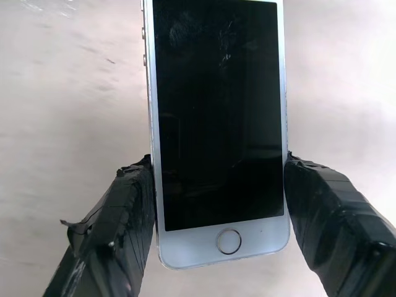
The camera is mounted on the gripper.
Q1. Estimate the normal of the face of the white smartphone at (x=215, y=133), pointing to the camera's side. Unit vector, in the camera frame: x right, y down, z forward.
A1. (0.21, 0.04, -0.98)

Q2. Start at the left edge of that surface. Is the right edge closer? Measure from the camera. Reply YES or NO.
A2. NO

